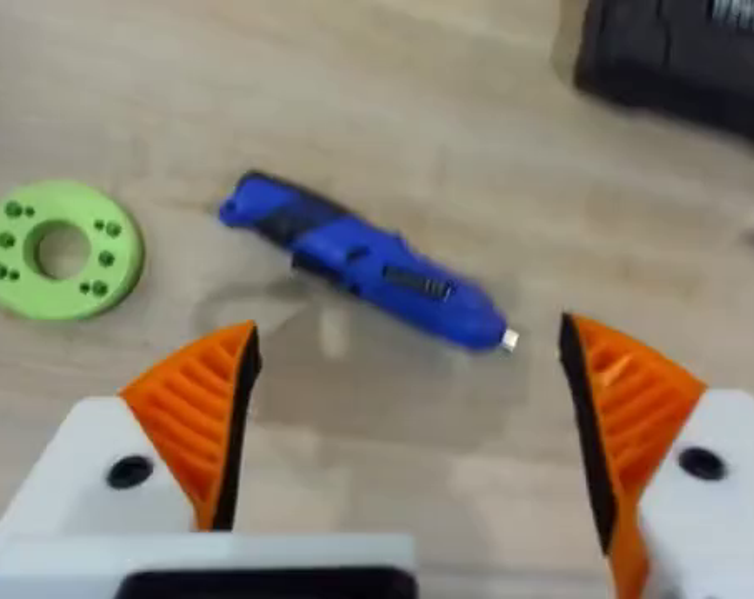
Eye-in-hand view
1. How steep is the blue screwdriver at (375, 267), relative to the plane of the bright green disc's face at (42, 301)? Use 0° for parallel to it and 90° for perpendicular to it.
4°
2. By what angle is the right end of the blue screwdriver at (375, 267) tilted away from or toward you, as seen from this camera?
1° away from me
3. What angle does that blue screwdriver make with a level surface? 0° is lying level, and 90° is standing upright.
4°
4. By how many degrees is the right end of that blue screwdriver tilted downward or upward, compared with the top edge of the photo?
30° downward
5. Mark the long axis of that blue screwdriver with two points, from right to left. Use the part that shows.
(514, 346) and (233, 185)
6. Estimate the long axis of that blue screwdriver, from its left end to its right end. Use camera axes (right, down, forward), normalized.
[0.87, 0.49, 0.05]
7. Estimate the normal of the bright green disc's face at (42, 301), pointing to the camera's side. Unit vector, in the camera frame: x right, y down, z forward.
[0.15, -0.03, -0.99]
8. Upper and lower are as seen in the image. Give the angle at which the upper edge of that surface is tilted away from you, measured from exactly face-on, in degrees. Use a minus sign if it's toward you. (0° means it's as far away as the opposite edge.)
1
